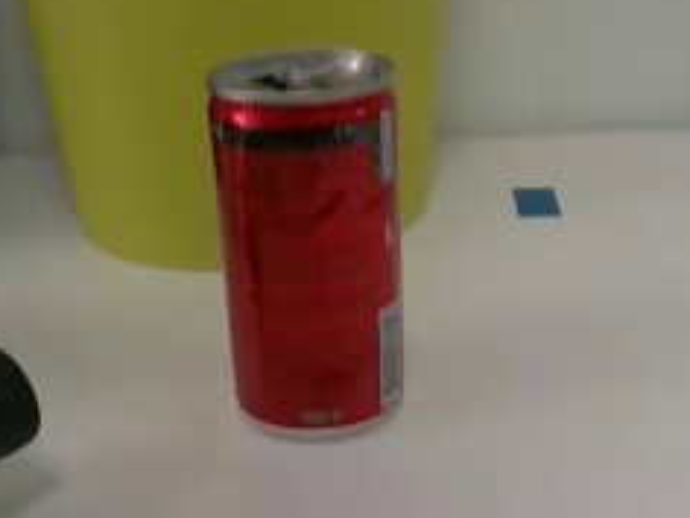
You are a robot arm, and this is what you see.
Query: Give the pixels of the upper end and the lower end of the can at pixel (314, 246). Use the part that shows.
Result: (303, 50) and (324, 434)
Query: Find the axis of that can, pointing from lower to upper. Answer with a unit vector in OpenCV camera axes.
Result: x=-0.03, y=-0.91, z=-0.41
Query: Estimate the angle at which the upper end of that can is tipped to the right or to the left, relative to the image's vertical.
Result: 3 deg left.
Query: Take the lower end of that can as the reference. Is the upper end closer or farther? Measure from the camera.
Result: Closer.
